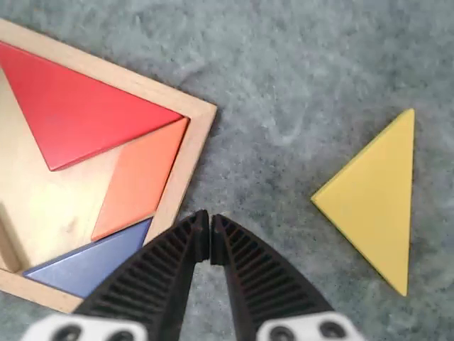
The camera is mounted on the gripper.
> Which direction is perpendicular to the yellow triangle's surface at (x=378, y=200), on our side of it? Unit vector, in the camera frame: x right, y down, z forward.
[0.01, 0.00, -1.00]
